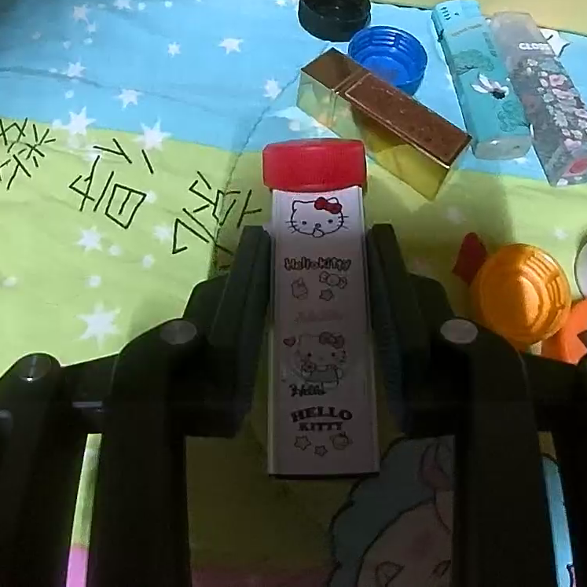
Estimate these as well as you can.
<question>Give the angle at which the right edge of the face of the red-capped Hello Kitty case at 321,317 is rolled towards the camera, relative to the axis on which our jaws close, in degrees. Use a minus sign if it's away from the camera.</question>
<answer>-2</answer>
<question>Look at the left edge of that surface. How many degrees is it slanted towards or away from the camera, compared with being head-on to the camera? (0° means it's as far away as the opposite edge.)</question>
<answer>towards by 3 deg</answer>
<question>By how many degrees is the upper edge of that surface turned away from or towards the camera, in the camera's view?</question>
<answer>away by 10 deg</answer>
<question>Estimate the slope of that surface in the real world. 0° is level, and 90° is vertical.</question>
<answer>8 deg</answer>
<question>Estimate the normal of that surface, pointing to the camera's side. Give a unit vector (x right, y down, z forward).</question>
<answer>[-0.01, -0.22, -0.98]</answer>
